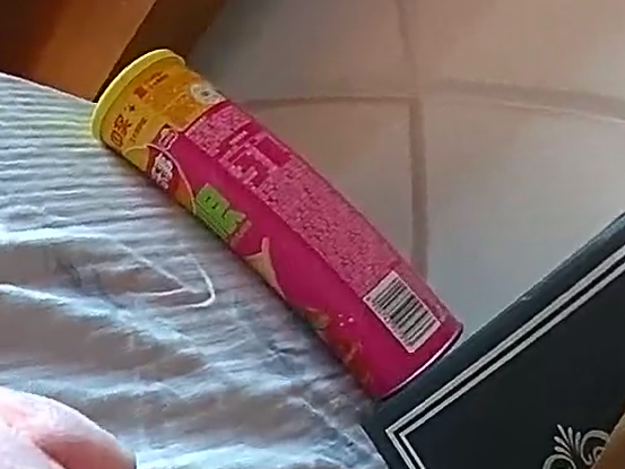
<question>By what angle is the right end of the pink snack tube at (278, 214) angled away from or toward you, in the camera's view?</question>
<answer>Toward by 7°</answer>
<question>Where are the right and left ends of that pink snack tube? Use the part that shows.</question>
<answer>(426, 369) and (110, 82)</answer>
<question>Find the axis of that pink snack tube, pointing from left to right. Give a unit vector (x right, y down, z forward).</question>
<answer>x=0.72, y=0.70, z=-0.06</answer>
